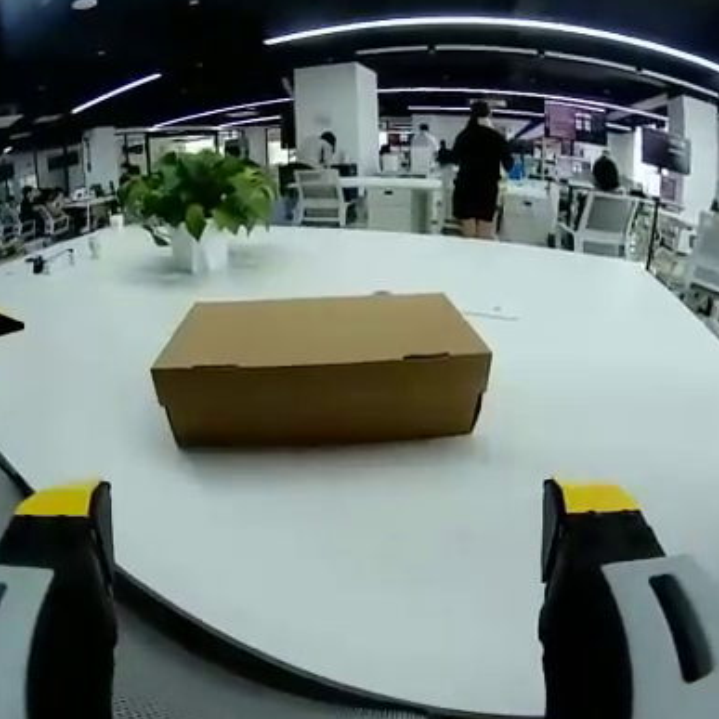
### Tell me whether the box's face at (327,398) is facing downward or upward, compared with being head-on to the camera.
Downward

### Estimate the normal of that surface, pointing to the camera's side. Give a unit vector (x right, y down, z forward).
x=0.10, y=0.51, z=-0.86

